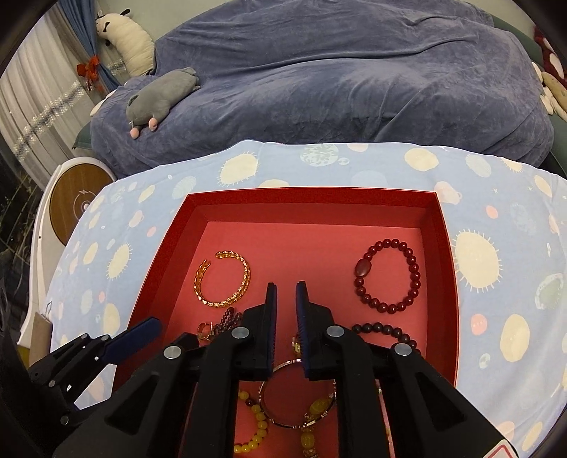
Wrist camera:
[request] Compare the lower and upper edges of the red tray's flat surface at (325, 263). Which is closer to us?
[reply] Lower.
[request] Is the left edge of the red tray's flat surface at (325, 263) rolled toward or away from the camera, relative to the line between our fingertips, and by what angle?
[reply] Away by 14°.
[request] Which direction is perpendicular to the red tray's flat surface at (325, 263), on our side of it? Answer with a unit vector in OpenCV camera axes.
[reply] x=-0.24, y=-0.56, z=-0.79
